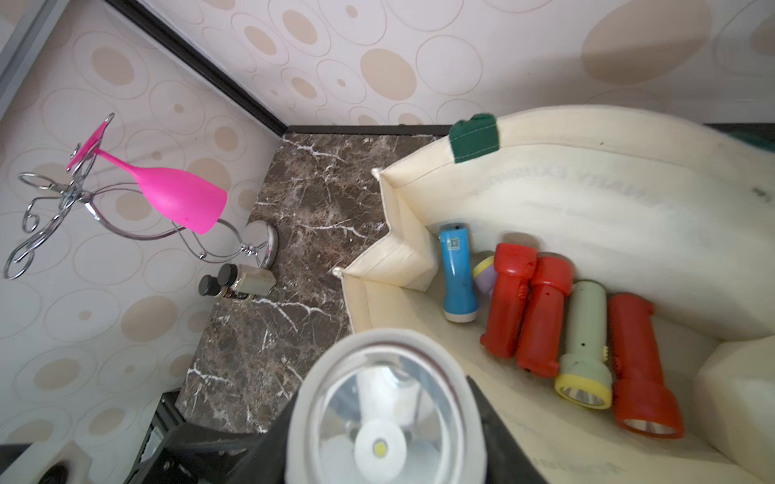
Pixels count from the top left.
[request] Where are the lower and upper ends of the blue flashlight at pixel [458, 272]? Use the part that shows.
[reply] [463, 322] and [454, 225]
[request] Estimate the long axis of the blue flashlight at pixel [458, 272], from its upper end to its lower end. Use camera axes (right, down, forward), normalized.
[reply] x=0.12, y=0.99, z=0.10
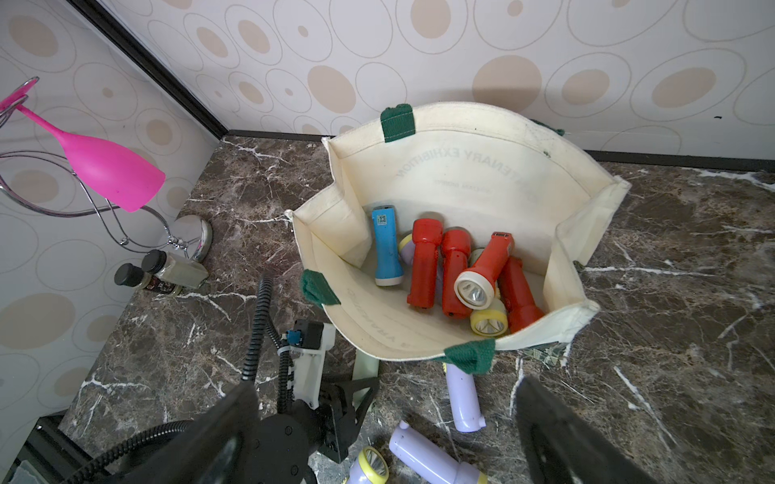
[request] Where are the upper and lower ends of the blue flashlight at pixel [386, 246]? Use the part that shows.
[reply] [381, 206] and [391, 285]
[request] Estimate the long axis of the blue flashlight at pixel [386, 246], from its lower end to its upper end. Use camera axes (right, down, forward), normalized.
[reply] x=-0.12, y=-0.99, z=0.01
